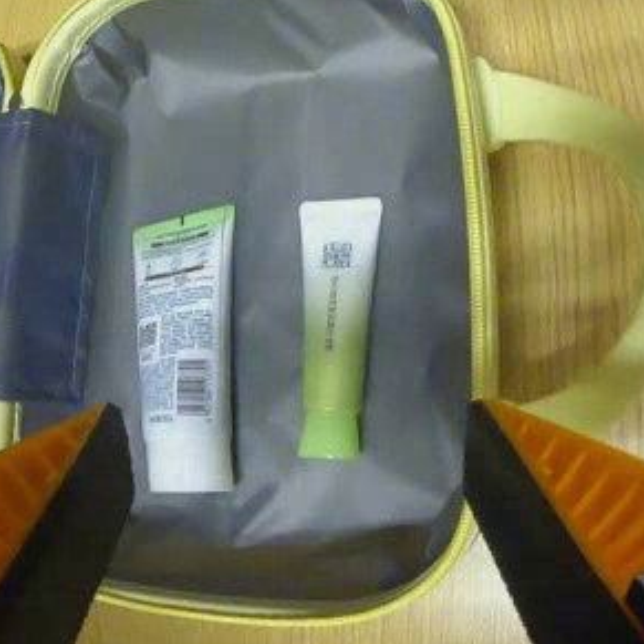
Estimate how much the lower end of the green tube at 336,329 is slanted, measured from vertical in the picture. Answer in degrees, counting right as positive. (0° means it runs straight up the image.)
-3

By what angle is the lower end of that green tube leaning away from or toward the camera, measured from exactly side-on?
7° toward

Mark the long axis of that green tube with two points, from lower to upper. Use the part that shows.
329,460 and 341,197

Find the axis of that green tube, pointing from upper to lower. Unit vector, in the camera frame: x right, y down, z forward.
[-0.04, 0.99, -0.13]

